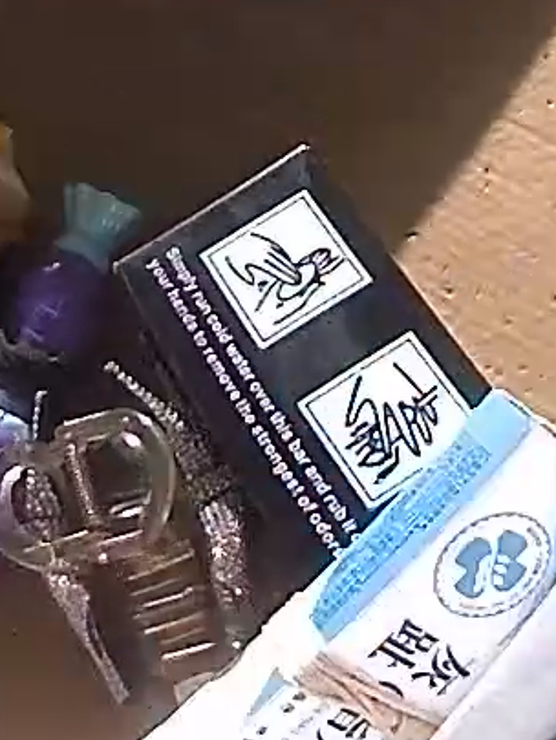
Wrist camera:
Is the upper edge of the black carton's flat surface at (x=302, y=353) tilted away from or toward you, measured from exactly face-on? away from me
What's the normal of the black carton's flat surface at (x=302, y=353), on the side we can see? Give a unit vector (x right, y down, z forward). (-0.22, -0.30, -0.93)
